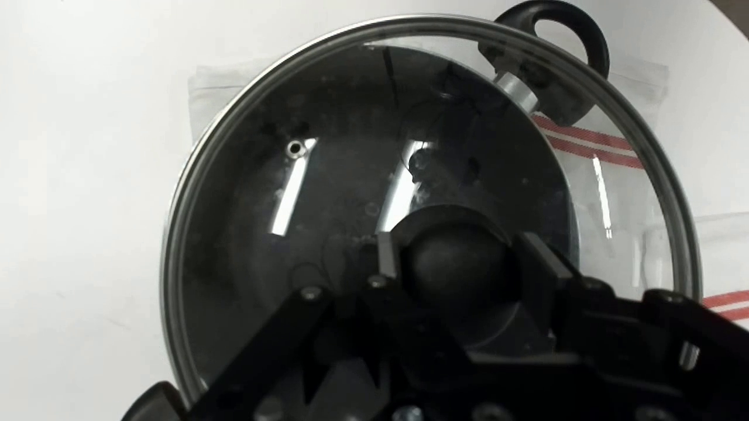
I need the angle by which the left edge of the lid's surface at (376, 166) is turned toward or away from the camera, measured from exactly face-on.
4° toward the camera
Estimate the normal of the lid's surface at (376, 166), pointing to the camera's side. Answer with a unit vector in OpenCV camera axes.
[0.07, -0.05, -1.00]
